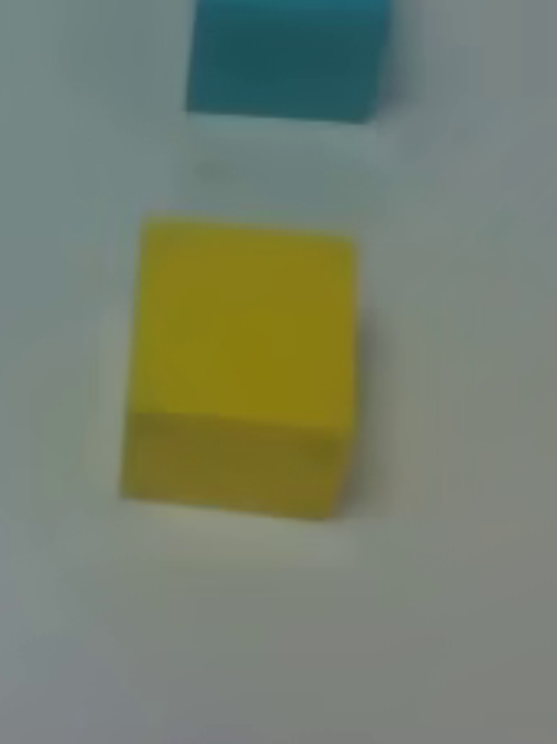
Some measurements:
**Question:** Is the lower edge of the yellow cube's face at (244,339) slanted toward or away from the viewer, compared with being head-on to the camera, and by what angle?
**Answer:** Toward the viewer by 28 degrees

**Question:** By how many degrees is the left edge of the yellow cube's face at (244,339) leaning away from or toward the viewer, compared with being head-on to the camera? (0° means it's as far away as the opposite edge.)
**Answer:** Toward the viewer by 7 degrees

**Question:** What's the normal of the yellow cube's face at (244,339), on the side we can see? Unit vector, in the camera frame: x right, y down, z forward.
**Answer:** x=0.12, y=-0.45, z=-0.88

